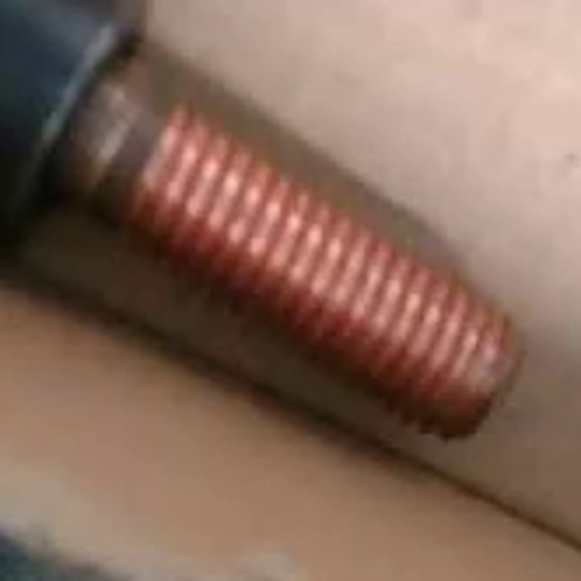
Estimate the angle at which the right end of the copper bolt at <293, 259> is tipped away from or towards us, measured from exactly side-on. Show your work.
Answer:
Ends: right <498, 395>; left <74, 114>
Axis, left to right (right, down, forward): x=0.85, y=0.52, z=0.12
Result: away by 7°
